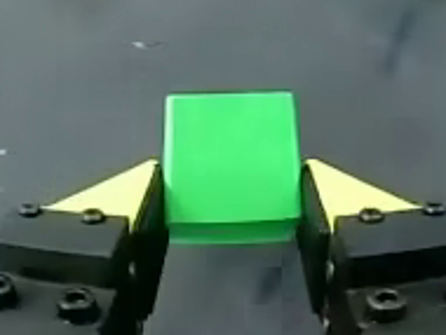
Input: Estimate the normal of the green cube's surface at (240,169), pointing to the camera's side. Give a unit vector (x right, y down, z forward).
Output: [0.01, -0.31, -0.95]
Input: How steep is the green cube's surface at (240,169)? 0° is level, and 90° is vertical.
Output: 1°
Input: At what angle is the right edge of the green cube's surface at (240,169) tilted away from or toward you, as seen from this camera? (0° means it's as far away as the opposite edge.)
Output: Away from me by 2°
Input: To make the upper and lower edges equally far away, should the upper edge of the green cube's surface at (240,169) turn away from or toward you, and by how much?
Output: Turn it toward me by 18°
